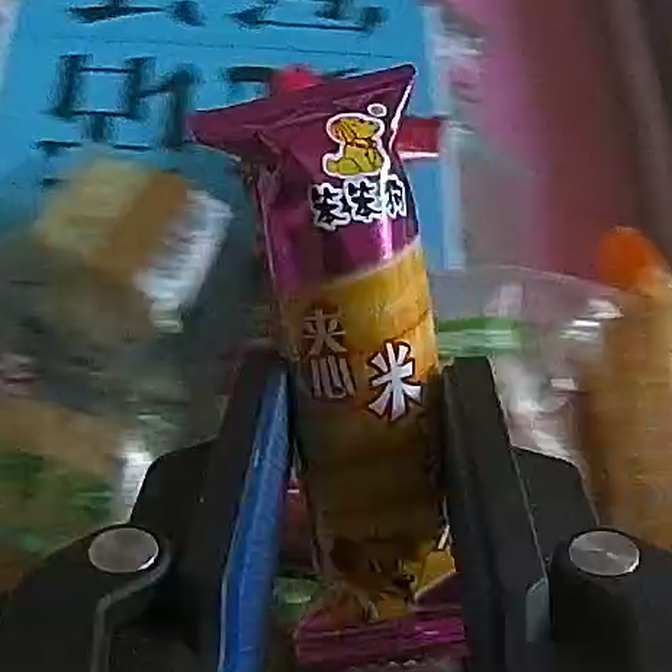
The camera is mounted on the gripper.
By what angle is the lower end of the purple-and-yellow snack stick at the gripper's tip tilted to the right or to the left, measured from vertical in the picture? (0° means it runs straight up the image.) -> 9° to the right
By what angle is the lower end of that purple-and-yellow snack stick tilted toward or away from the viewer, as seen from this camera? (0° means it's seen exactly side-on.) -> 6° away from the viewer
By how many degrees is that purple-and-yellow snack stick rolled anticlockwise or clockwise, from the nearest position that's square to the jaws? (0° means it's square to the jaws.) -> 10° anticlockwise
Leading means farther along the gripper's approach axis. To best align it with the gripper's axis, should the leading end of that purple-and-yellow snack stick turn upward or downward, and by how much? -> turn it 67° downward
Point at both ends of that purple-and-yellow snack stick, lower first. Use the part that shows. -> (400, 616) and (315, 69)
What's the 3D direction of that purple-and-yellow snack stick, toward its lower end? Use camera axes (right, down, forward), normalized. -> [0.15, 0.99, 0.08]
